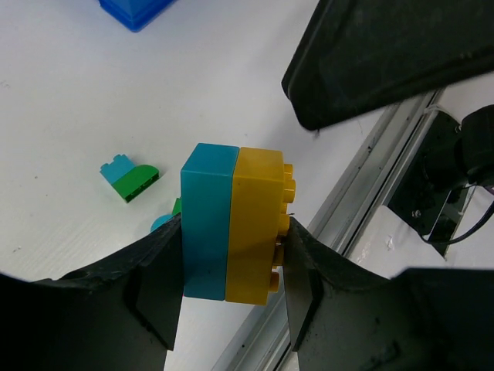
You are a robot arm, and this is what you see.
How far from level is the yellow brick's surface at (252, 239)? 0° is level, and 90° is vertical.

39°

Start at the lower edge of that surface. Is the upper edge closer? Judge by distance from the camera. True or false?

true

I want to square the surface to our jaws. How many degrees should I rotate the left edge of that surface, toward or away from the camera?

0°

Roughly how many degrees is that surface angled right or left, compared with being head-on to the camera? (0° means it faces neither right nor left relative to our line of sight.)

1° right

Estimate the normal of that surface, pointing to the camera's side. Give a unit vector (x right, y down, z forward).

x=0.00, y=0.39, z=-0.92

